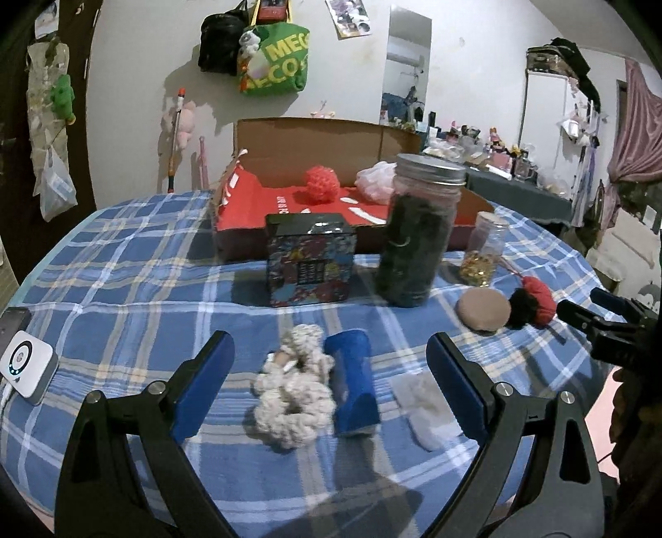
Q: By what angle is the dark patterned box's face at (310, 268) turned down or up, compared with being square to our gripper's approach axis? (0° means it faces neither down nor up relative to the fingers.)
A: Down by 19°
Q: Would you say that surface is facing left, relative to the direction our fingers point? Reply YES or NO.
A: NO
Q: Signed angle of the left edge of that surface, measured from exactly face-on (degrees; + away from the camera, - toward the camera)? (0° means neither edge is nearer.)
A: -14
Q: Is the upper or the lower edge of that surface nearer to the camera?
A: The upper edge
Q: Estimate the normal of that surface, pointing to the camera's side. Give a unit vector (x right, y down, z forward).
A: [0.26, 0.56, -0.78]
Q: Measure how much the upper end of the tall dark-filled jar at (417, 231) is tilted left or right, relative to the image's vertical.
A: Right by 14°
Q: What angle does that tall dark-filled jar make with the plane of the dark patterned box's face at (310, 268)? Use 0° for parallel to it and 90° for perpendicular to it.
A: 1°
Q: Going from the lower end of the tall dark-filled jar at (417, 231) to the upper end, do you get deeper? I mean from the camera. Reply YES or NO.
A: NO
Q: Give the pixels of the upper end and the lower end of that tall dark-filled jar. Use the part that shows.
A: (433, 157) and (396, 305)
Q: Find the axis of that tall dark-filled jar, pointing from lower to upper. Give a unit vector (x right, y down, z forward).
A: [0.08, -0.83, -0.55]
